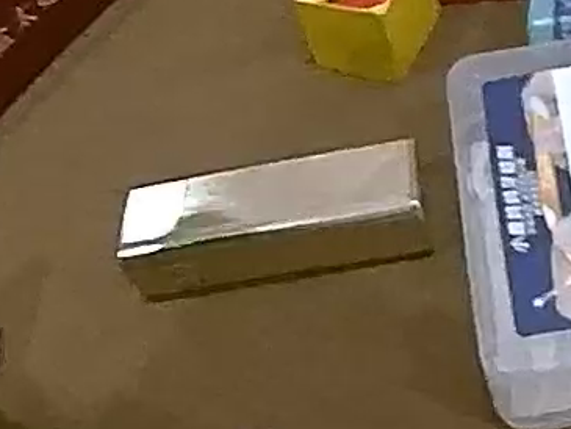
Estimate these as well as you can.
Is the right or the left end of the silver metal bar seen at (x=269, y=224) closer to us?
the right end

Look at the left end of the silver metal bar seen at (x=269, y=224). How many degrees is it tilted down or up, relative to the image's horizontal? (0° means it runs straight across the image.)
down by 10°

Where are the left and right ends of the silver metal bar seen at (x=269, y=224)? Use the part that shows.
(x=115, y=252) and (x=424, y=196)

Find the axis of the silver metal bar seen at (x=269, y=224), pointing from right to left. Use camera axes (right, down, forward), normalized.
(-0.96, 0.17, 0.24)

